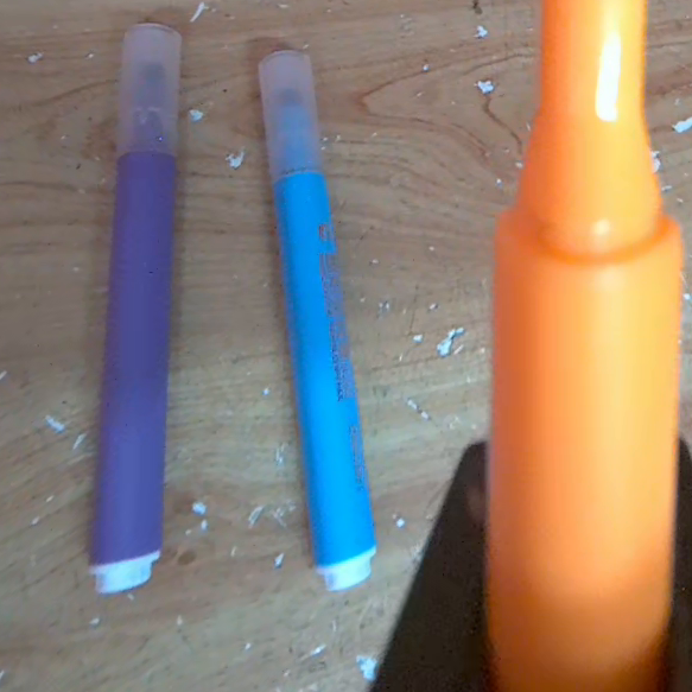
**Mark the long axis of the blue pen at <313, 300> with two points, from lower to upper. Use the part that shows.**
<350, 587> and <282, 51>

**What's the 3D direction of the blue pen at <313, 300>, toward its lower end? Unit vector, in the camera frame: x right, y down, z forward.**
[0.19, 0.98, -0.06]

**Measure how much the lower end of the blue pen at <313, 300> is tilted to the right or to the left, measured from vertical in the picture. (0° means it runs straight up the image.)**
7° right

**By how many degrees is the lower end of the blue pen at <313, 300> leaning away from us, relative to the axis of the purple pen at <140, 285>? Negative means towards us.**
1

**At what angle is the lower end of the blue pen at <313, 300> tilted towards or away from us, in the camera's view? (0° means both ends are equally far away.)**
7° towards

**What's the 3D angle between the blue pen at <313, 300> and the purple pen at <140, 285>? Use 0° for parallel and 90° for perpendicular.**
6°

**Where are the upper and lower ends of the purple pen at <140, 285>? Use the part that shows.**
<153, 24> and <124, 591>

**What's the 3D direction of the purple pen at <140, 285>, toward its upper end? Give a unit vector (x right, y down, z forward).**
[-0.08, -0.99, 0.07]

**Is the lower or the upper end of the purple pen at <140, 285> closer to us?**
lower

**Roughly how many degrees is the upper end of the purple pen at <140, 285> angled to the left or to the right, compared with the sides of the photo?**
3° right

